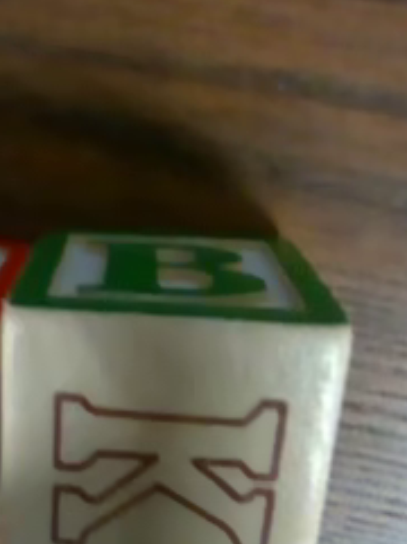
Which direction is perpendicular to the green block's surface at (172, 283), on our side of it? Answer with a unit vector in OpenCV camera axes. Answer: [0.09, -0.95, -0.29]
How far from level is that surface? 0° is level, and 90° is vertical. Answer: 90 degrees
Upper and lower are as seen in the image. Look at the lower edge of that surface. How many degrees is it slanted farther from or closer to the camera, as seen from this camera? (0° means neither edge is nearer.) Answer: closer to the camera by 72 degrees
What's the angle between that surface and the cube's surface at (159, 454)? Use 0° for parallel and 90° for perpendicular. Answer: 88 degrees
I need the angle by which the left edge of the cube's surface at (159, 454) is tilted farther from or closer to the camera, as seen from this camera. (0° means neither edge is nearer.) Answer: closer to the camera by 2 degrees
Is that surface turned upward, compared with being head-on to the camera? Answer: nope
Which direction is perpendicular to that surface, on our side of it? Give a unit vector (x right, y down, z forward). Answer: [0.10, 0.25, -0.96]
